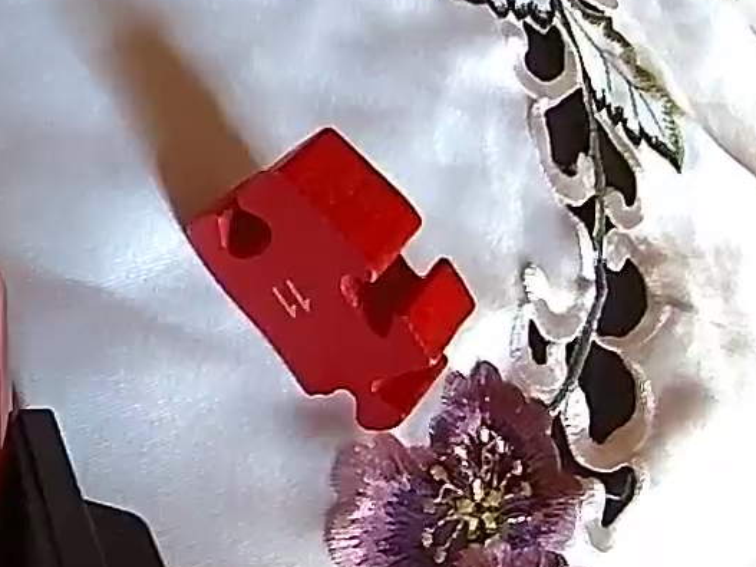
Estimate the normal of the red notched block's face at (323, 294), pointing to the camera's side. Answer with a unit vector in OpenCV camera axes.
(-0.48, 0.49, -0.73)

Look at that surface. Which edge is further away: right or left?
the left edge

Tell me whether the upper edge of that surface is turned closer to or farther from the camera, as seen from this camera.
closer to the camera

